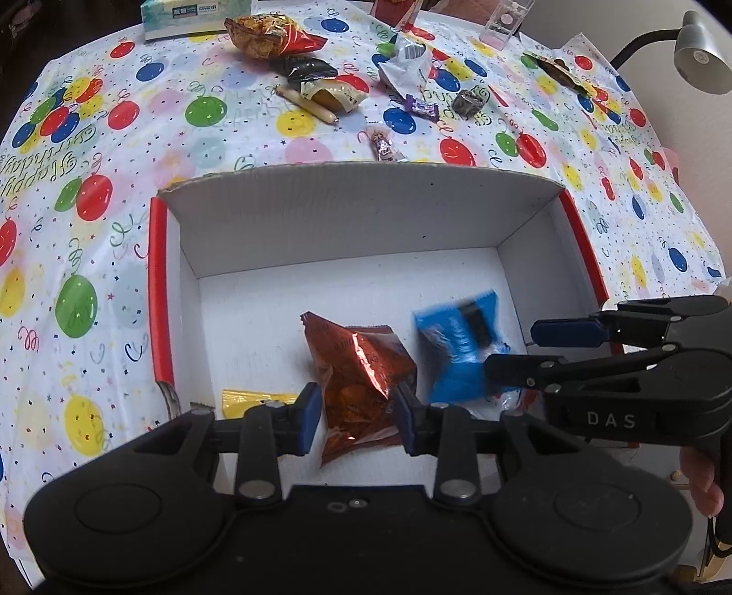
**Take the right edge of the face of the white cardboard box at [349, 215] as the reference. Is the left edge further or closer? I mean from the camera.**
closer

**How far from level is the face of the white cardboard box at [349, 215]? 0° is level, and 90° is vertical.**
85°

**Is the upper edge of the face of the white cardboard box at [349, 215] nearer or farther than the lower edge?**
nearer

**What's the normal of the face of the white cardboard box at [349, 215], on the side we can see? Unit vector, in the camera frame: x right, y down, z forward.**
x=0.24, y=0.91, z=-0.33

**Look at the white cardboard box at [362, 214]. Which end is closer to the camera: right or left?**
left

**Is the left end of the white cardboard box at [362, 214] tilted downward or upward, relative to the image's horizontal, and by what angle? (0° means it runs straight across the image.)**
4° down

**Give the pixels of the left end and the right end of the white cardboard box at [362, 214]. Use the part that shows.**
[162, 240] and [564, 211]

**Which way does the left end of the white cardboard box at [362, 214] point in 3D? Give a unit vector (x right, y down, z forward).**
x=-0.95, y=0.14, z=-0.28

